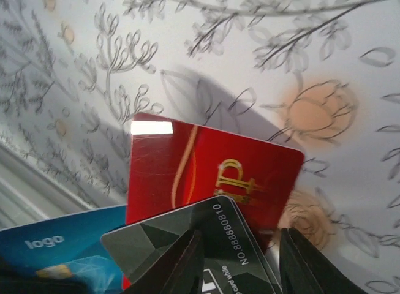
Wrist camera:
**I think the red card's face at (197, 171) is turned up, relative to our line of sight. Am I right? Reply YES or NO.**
NO

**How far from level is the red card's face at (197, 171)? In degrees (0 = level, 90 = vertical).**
25°

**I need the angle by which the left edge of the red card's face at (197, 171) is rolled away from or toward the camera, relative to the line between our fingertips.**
2° away

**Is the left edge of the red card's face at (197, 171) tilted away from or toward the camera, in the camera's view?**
Away

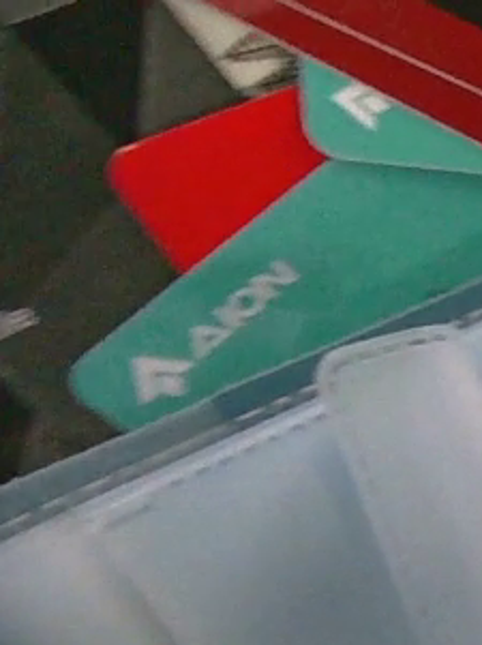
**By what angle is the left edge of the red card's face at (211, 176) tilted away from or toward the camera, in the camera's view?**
7° away

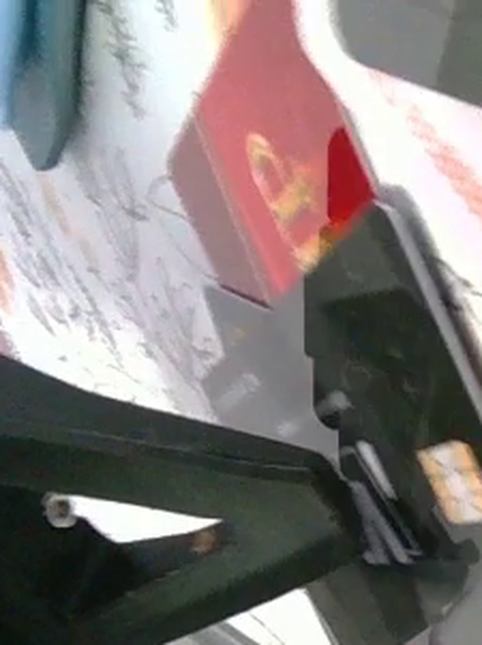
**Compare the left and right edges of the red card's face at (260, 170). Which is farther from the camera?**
Left

